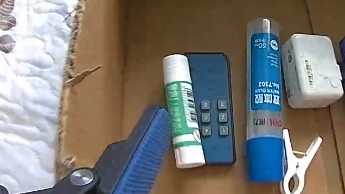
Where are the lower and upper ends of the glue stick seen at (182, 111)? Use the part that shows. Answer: (192, 167) and (174, 54)
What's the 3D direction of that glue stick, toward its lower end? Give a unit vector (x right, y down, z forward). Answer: (0.12, 0.89, -0.45)
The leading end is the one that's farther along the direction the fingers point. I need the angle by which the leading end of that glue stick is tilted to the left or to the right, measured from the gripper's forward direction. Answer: Left by 18 deg.
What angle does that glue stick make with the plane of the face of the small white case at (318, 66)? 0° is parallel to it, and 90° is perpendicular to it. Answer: 8 deg.
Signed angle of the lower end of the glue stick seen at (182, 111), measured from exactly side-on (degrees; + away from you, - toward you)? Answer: -25
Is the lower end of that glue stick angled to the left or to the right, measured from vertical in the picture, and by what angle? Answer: Right by 9 deg.
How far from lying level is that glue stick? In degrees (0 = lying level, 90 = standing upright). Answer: 7 deg.
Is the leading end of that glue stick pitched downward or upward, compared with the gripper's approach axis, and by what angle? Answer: Up by 38 deg.
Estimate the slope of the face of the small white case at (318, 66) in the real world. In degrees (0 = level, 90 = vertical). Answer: 13 deg.
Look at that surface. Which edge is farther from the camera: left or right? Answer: Right.
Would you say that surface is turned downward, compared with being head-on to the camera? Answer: No.
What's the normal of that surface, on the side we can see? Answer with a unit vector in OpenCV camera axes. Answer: (0.15, -0.34, -0.93)
